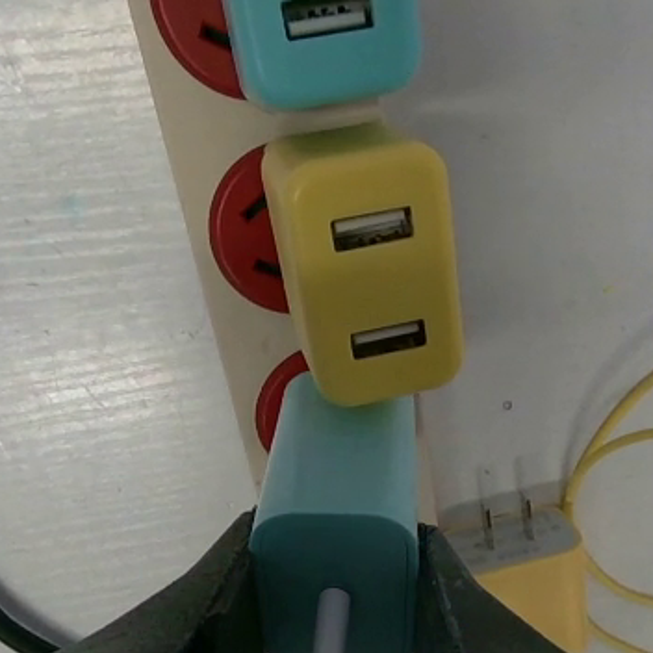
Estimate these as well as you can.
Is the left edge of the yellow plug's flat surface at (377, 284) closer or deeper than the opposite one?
closer

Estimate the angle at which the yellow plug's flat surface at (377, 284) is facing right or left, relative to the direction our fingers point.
right by 10°

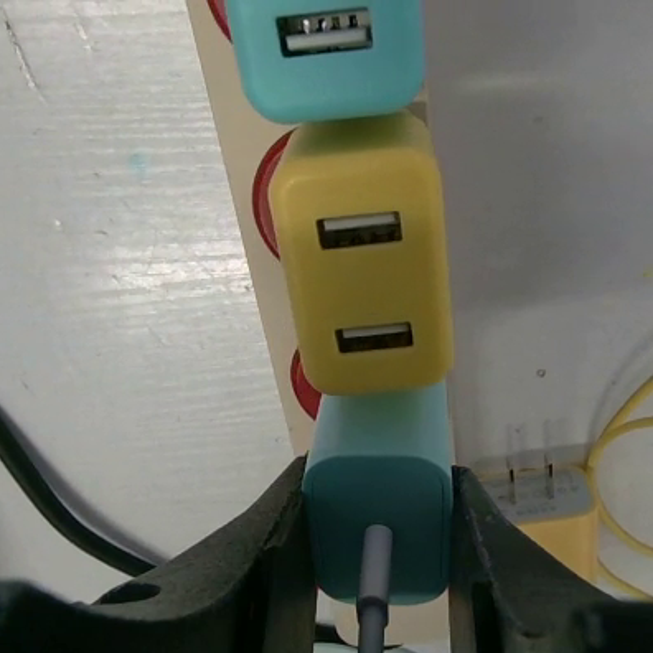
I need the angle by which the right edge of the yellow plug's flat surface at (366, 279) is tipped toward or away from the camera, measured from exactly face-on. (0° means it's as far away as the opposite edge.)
toward by 2°

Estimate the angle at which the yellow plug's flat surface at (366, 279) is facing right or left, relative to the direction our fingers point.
right by 3°

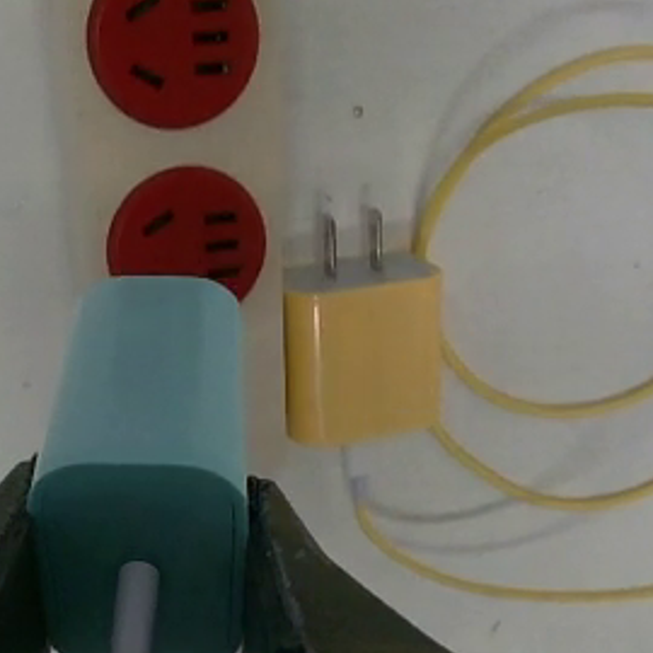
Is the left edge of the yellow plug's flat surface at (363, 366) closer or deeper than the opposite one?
closer

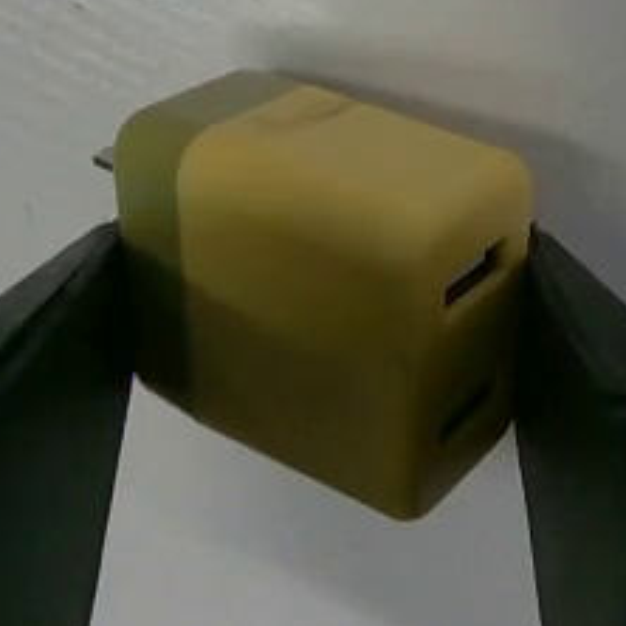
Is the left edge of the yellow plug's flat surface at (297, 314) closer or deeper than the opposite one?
deeper

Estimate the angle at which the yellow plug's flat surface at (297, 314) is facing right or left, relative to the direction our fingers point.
left by 35°

